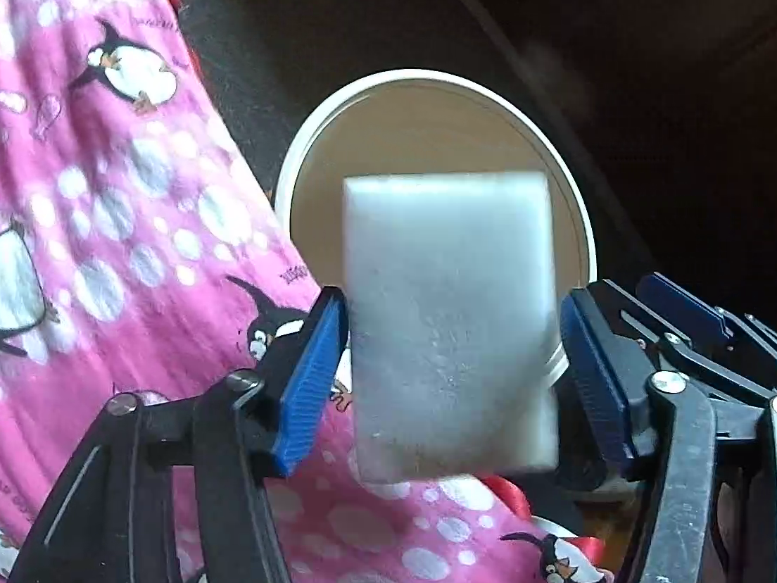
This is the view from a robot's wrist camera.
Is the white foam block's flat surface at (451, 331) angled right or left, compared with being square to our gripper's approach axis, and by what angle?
0 degrees
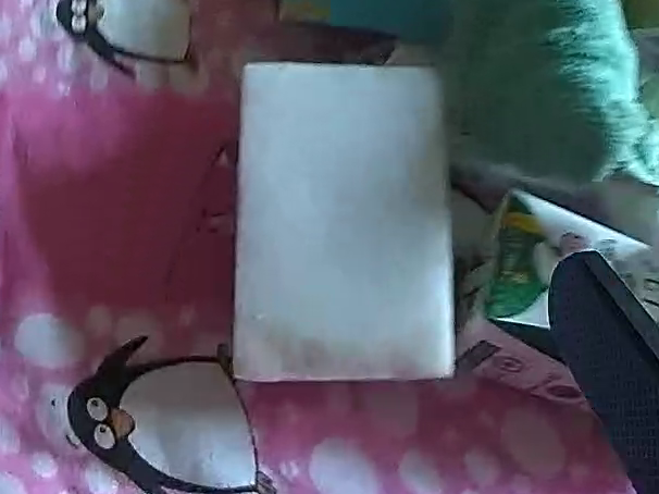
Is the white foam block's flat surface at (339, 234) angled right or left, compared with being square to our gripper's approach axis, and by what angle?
right by 2 degrees
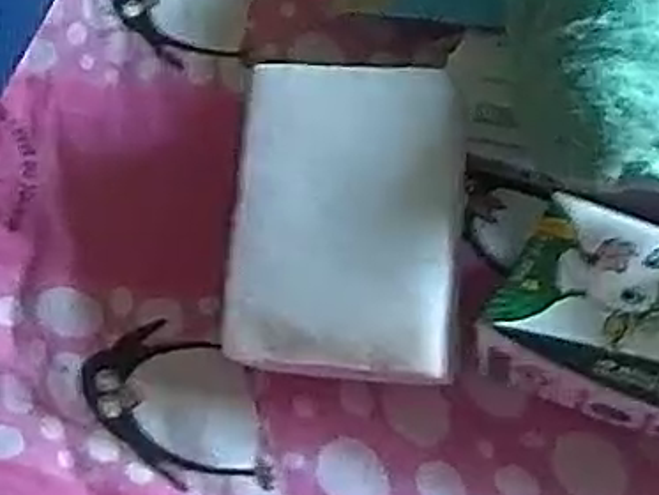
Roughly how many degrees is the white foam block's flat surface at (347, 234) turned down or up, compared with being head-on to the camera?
up by 13 degrees
